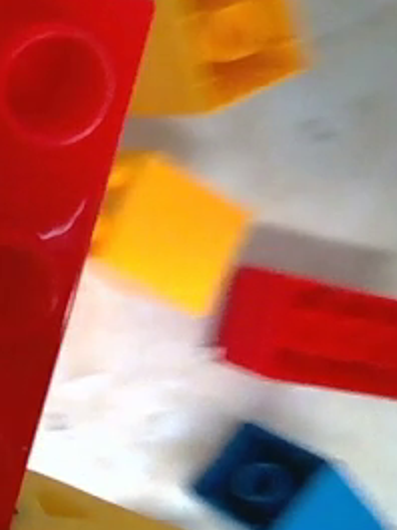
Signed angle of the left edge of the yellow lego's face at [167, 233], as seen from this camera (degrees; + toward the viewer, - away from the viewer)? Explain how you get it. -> Normal (right, down, forward): [0.65, 0.17, -0.74]
Result: 39
